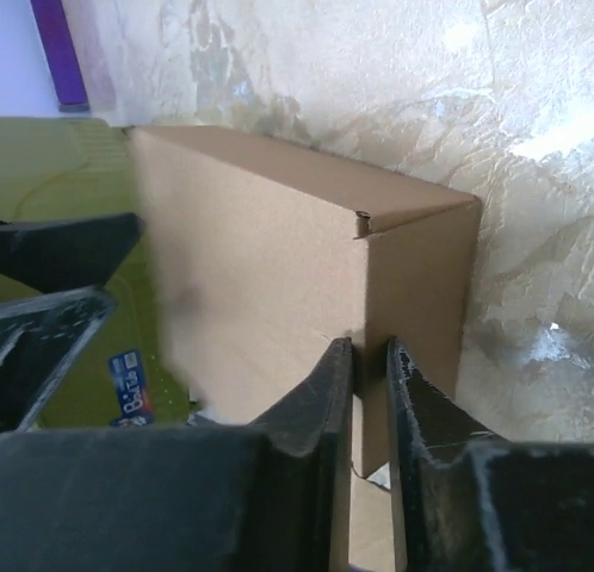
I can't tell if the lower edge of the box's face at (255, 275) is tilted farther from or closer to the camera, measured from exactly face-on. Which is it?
Farther.
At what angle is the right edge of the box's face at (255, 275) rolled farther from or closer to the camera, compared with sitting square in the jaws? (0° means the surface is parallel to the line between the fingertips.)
Closer by 47°.
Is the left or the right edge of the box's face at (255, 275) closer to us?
Right.
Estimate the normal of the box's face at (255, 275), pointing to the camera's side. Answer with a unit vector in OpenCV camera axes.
[-0.83, 0.24, -0.50]
